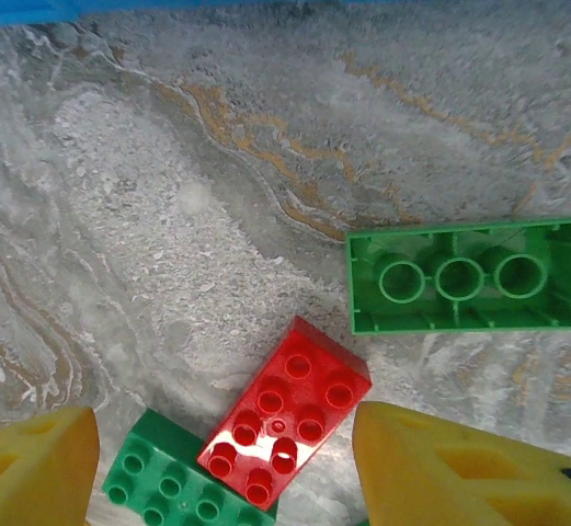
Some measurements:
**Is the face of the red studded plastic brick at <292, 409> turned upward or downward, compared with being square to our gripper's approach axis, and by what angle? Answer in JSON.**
{"direction": "up", "degrees": 14}

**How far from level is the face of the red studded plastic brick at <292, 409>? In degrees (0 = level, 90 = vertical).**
4 degrees

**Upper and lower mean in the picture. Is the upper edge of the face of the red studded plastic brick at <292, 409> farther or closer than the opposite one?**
closer

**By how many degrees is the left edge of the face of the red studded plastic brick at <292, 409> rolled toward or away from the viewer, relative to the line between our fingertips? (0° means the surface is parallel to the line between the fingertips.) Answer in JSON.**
{"direction": "away", "degrees": 9}

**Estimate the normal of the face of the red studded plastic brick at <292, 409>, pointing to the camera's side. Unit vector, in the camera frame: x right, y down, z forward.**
x=-0.01, y=0.19, z=-0.98

